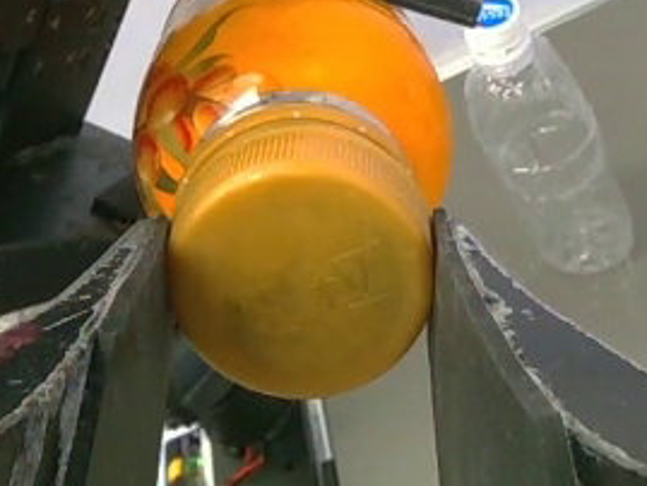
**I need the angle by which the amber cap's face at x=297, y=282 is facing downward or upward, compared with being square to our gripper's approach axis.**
28° upward.

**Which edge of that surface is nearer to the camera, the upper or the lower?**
The upper edge.

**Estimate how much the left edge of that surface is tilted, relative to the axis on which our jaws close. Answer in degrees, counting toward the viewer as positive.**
-1

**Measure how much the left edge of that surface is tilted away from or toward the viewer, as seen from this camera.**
2° away from the viewer.

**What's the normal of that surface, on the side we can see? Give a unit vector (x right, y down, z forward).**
[0.00, 0.49, -0.87]

